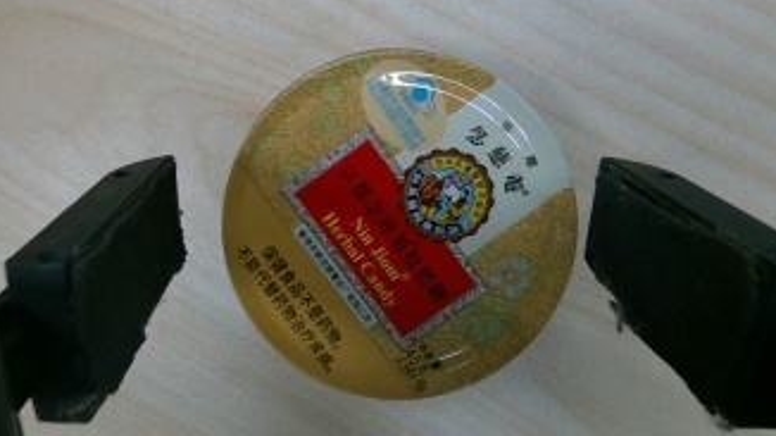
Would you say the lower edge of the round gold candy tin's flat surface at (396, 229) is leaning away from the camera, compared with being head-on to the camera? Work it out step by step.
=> Normal (right, down, forward): (0.07, 0.21, -0.98)
Result: Yes
